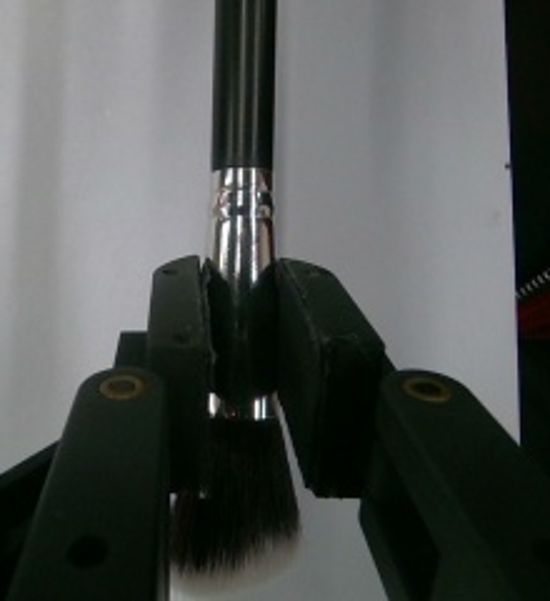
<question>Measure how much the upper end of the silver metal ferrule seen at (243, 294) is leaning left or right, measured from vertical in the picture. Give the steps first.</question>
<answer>Ends: upper (241, 168); lower (245, 419)
Result: 1° left</answer>
